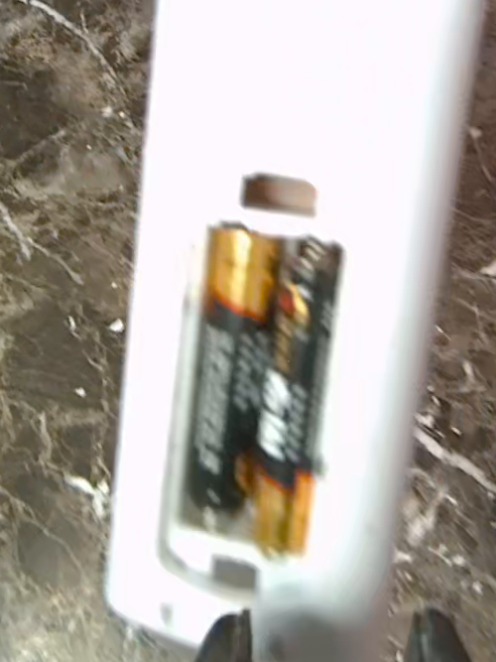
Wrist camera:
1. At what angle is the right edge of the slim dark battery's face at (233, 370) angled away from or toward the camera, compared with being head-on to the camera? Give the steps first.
Normal (right, down, forward): (-0.35, 0.16, -0.92)
Result: 22 degrees toward.
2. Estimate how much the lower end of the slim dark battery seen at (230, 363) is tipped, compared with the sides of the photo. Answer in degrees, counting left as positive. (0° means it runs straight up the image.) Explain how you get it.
Ends: lower (215, 509); upper (244, 226)
Result: 6
